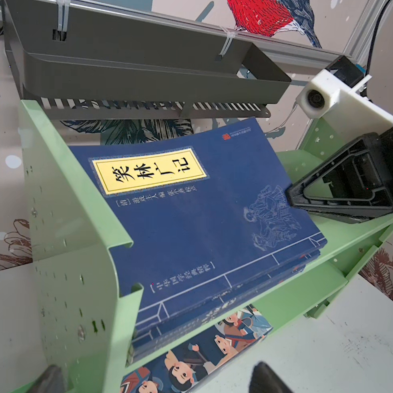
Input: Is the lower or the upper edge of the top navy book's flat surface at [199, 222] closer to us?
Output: Lower
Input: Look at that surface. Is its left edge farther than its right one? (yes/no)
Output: No
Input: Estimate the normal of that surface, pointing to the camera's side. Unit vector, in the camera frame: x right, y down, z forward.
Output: x=0.42, y=-0.60, z=-0.68
